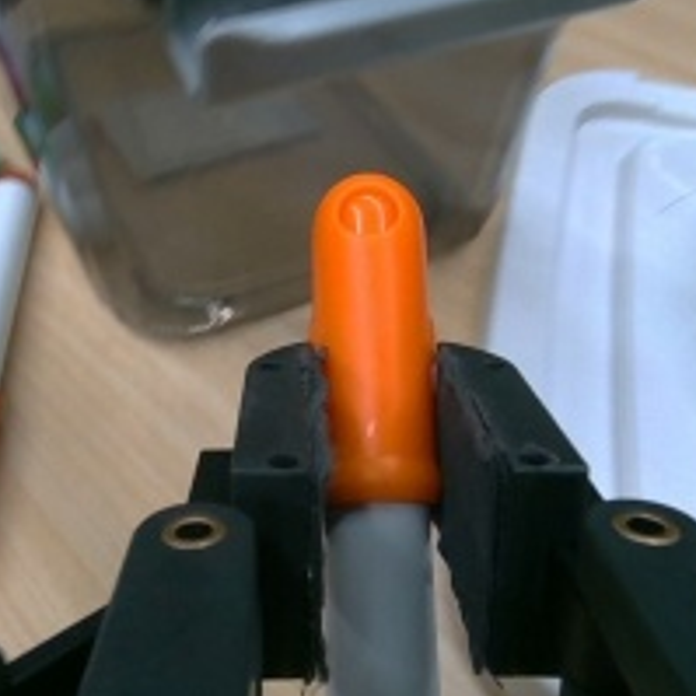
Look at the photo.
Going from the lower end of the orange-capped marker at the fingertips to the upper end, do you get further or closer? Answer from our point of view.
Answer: Further.
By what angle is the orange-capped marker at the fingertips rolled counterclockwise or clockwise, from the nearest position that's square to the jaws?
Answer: 3° clockwise.
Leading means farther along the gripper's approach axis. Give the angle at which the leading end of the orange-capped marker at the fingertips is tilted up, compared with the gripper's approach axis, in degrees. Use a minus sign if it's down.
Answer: 46
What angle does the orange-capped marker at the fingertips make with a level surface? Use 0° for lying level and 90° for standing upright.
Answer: 14°.
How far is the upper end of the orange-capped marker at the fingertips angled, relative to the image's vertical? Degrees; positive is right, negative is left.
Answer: 0
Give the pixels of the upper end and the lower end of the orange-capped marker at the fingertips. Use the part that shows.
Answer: (382, 174) and (380, 504)
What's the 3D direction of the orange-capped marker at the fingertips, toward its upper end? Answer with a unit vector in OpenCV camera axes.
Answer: [0.02, -0.89, 0.46]
